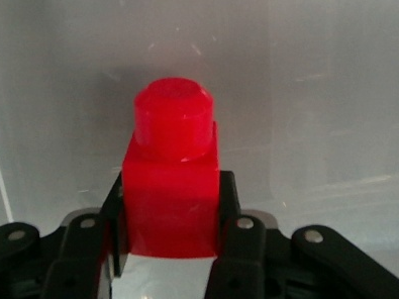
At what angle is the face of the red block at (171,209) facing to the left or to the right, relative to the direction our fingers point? 2 deg left
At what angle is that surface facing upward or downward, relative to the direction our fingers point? 10 deg down
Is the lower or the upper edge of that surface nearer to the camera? upper
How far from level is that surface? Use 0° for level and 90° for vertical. 7 deg
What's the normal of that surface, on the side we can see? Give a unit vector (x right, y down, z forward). x=-0.03, y=0.47, z=-0.88
